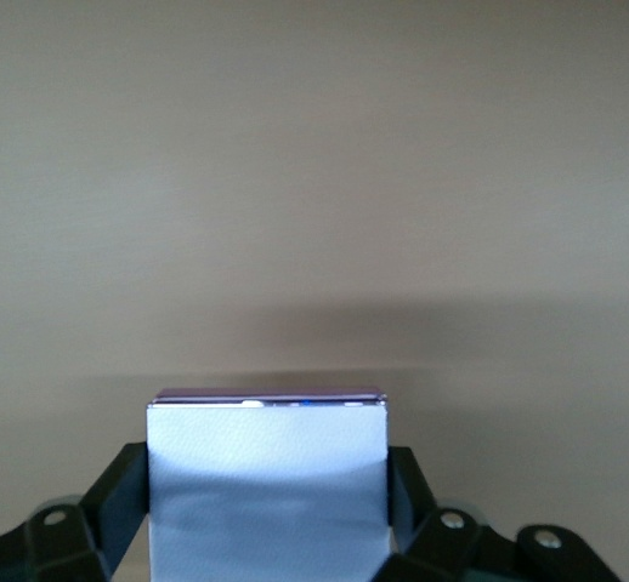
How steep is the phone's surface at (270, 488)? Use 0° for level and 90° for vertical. 5 degrees
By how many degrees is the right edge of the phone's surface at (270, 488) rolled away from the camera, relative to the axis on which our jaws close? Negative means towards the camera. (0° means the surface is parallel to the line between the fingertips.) -1
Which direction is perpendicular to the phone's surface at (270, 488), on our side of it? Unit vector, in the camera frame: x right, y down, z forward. x=0.01, y=-0.04, z=-1.00
